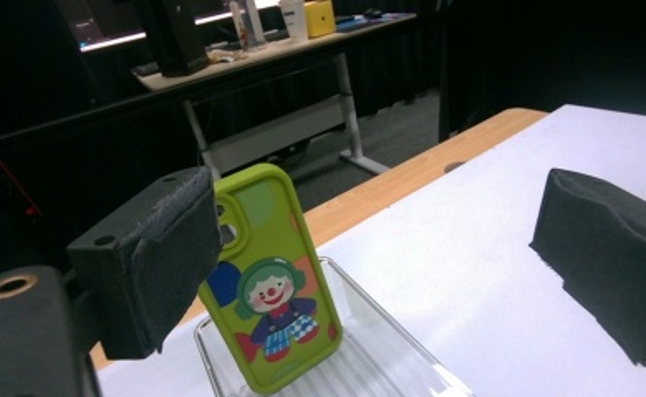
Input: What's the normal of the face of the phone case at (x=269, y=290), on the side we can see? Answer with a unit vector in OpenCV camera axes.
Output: x=0.43, y=0.24, z=-0.87
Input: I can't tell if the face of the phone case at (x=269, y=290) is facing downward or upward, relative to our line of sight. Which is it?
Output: Downward
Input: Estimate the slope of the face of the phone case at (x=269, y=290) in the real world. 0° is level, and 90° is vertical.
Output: 81°
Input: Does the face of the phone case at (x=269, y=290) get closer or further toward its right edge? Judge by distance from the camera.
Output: Further
